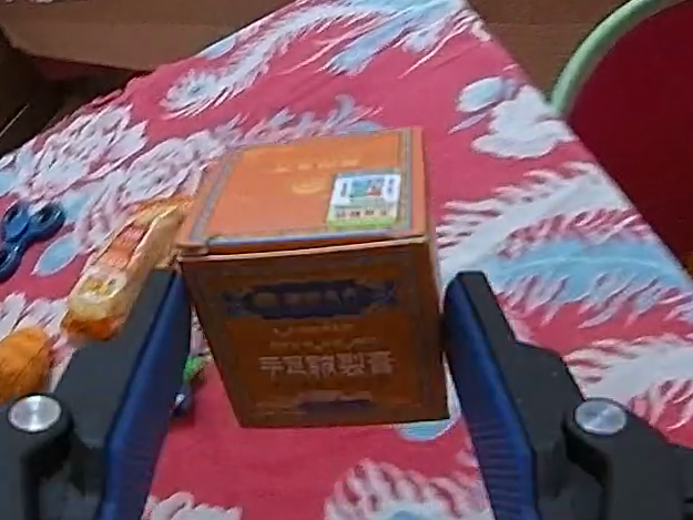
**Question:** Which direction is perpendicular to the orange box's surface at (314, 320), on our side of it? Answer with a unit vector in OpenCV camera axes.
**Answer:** x=-0.07, y=0.59, z=-0.80

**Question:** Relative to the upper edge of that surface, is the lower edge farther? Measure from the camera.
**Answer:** yes

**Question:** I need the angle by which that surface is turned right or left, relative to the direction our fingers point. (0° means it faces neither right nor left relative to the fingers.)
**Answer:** left by 6 degrees

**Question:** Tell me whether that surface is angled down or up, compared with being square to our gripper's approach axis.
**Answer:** down

